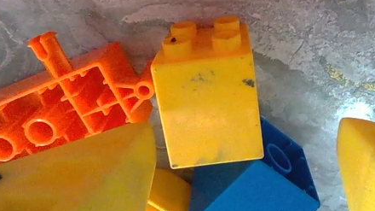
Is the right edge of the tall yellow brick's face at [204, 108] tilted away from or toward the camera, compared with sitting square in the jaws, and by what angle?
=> 3 degrees away
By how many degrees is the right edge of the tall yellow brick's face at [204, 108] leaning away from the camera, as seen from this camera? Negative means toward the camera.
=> -4
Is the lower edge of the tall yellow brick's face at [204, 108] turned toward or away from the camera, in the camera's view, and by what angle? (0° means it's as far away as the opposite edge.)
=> 31 degrees away
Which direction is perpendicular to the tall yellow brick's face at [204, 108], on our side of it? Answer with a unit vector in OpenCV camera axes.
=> [-0.10, 0.50, -0.86]
